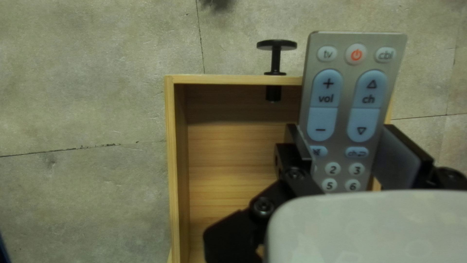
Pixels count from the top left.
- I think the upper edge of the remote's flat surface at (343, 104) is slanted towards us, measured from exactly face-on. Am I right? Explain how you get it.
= Normal (right, down, forward): (-0.03, 0.42, -0.91)
Result: yep
